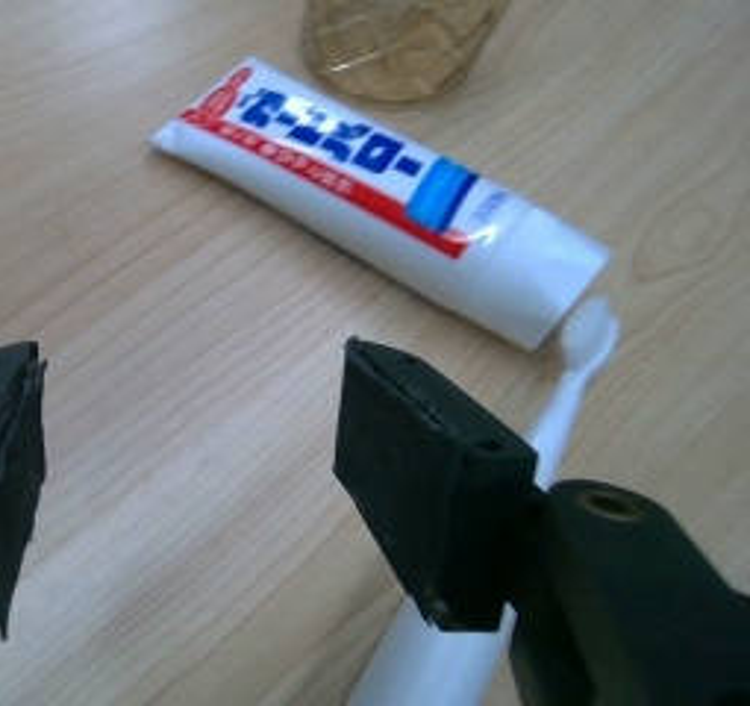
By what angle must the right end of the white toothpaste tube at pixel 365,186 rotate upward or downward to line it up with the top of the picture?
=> turn it up by 29 degrees
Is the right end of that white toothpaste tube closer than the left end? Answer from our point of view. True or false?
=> true
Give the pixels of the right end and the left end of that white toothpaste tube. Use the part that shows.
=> 571,302 and 180,83
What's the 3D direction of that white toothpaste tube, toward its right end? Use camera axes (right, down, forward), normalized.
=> [0.80, 0.59, -0.15]
